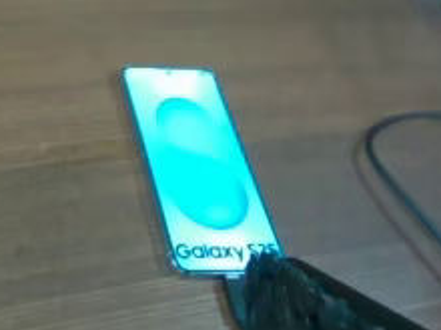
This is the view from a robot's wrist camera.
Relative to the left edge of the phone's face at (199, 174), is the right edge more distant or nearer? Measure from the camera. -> More distant.
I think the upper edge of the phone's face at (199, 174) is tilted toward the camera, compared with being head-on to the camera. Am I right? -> Nope.
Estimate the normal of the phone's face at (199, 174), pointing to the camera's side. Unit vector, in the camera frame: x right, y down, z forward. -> x=0.43, y=-0.50, z=-0.75
